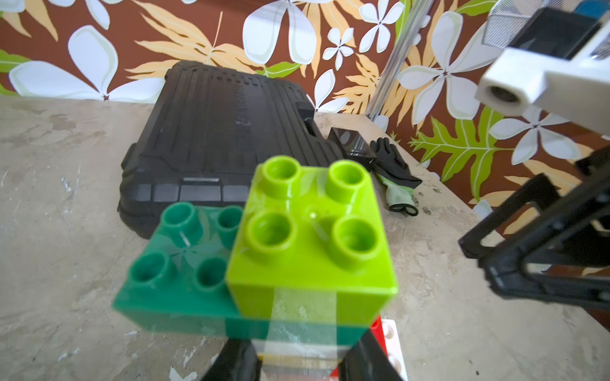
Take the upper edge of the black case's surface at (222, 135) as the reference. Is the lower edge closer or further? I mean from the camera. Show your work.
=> Normal (right, down, forward): (0.27, -0.72, -0.64)
Result: Closer.
